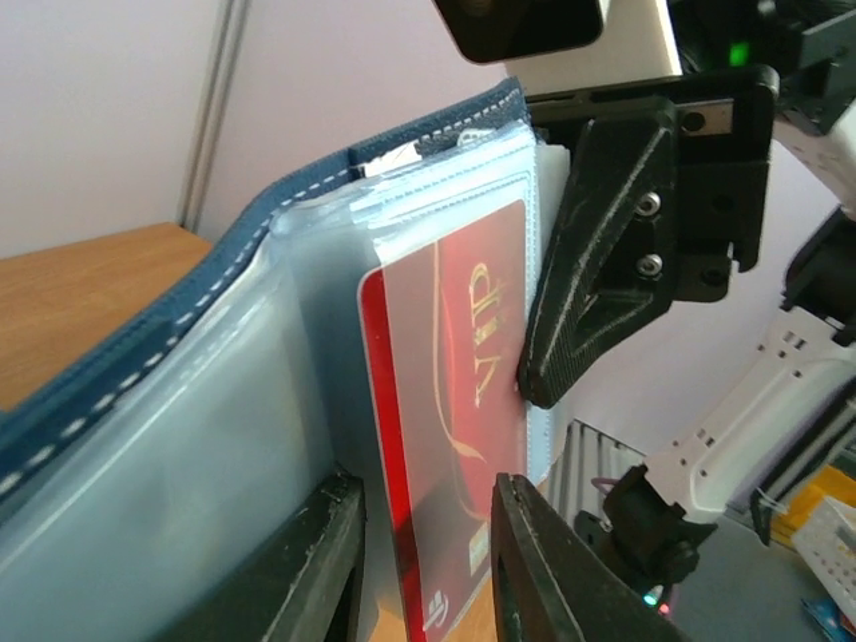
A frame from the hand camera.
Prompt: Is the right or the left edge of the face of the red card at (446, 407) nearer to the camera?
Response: left

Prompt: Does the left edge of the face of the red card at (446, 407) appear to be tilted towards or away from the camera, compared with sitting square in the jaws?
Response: towards

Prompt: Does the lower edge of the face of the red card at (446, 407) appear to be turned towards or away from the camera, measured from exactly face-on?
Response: away

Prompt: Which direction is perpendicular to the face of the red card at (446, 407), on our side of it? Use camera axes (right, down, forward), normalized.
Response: [0.83, 0.16, -0.54]

